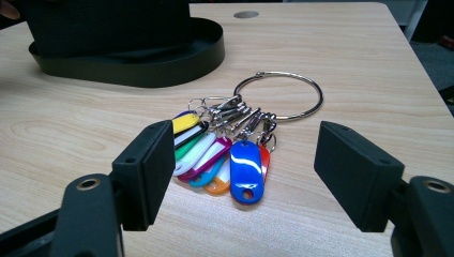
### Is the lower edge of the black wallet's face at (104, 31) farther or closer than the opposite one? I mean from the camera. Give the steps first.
Normal (right, down, forward): (0.14, 0.65, -0.74)
Result: farther

